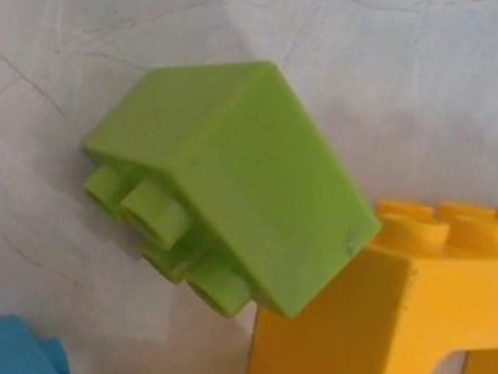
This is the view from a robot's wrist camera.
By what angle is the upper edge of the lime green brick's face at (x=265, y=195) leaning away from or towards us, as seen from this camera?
12 deg towards us
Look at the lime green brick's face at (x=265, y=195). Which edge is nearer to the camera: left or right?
The left edge
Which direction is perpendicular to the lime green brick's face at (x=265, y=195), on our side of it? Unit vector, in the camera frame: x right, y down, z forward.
(0.57, 0.15, -0.81)
